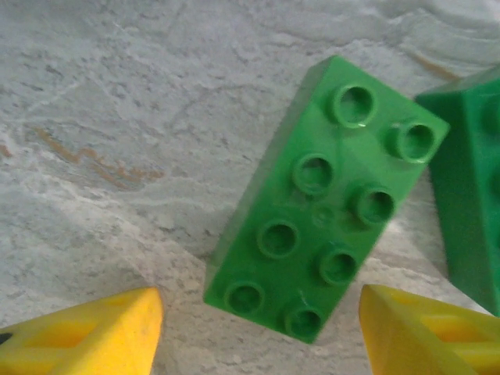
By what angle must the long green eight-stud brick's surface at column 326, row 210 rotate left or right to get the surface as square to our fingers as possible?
turn it 4 deg left
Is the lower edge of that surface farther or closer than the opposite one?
farther
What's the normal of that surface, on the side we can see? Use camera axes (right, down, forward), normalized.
x=0.05, y=0.22, z=-0.97
